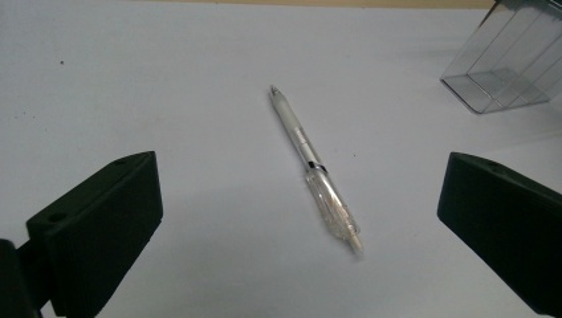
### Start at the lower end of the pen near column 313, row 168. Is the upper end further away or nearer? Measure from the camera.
Further away.

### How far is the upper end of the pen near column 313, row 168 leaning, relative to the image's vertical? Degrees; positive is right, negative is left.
-27

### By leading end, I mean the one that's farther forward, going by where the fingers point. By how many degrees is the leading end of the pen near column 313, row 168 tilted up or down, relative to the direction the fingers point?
Up by 40 degrees.

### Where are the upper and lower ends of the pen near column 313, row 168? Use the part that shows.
column 272, row 86 and column 357, row 255

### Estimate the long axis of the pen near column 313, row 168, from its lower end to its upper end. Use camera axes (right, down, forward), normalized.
x=-0.35, y=-0.79, z=0.51

